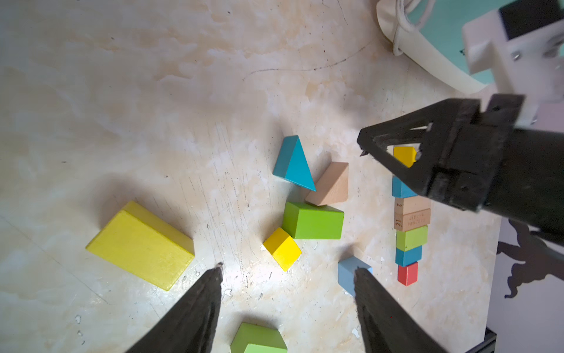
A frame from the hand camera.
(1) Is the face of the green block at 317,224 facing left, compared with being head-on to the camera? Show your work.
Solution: Normal (right, down, forward): (0.44, 0.12, -0.89)
Result: no
